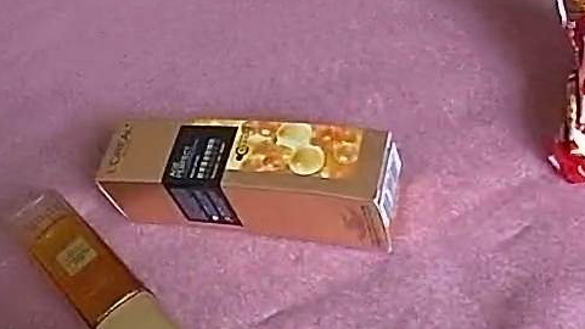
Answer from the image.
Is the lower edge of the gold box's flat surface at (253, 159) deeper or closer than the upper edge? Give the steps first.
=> Normal (right, down, forward): (-0.27, -0.59, -0.76)
Result: closer
